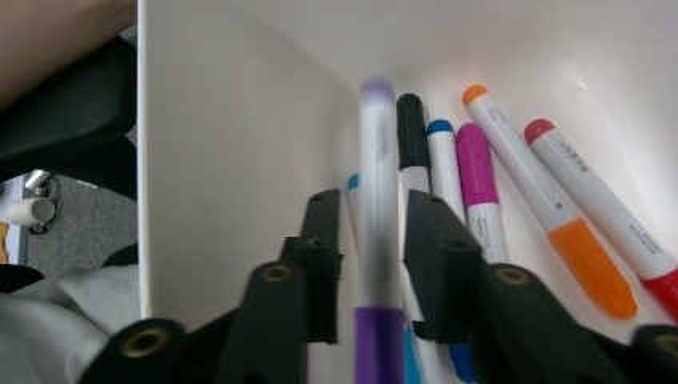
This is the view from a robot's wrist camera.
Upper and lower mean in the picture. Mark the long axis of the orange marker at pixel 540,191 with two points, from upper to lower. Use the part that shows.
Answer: 469,87 and 626,318
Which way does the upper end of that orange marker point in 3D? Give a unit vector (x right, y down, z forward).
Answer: [-0.39, -0.86, 0.34]
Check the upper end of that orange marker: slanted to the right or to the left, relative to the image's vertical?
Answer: left
